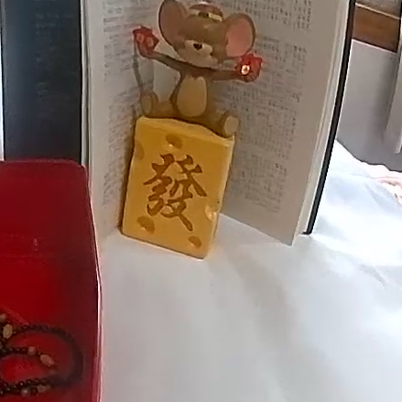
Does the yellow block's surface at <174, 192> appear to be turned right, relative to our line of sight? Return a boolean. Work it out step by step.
Normal (right, down, forward): [-0.16, 0.31, -0.94]
Result: False

